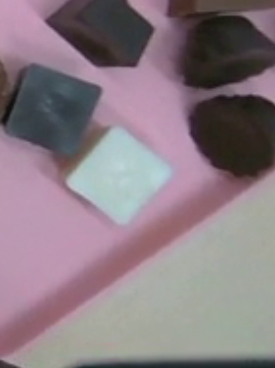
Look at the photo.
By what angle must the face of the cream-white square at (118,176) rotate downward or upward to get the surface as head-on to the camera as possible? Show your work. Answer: Normal (right, down, forward): [0.40, 0.21, -0.89]
Result: Turn it 13 deg up
